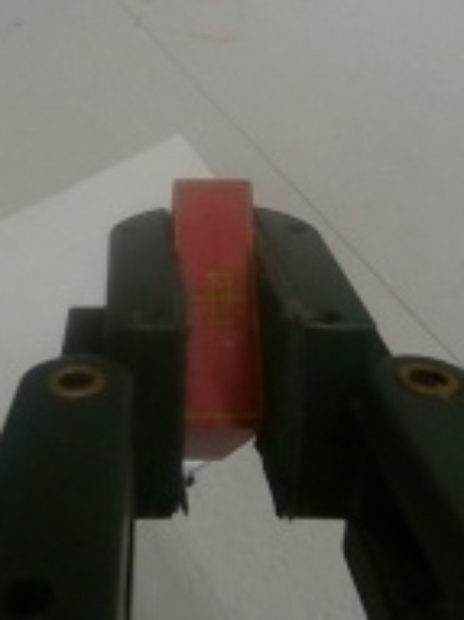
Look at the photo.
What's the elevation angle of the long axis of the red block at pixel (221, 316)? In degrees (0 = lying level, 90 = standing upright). 10 deg
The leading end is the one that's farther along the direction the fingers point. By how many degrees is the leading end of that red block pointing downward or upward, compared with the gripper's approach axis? 47 deg upward
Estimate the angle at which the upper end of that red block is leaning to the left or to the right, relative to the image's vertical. 2 deg to the left
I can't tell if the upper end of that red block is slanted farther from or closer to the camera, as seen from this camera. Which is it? farther from the camera
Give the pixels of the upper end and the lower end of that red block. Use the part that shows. (216, 179) and (226, 459)
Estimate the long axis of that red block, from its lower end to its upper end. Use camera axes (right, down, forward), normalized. x=-0.03, y=-0.95, z=0.31
